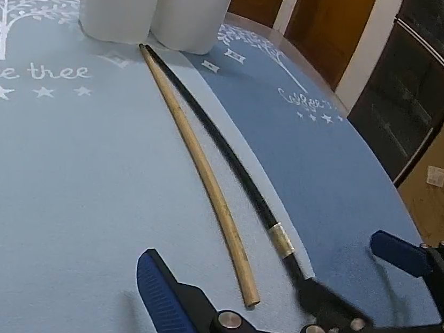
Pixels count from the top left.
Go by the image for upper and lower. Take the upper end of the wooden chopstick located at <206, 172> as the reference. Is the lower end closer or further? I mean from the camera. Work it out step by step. Ends: lower <253, 306>; upper <140, 45>
Axis, upper to lower (right, down, forward): [0.38, 0.74, -0.55]
Result: closer
